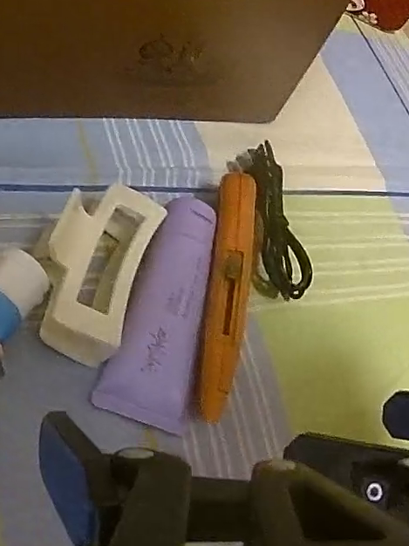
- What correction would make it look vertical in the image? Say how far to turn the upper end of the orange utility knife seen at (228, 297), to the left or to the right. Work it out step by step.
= Ends: upper (241, 172); lower (208, 421)
Result: Turn it 8° to the left
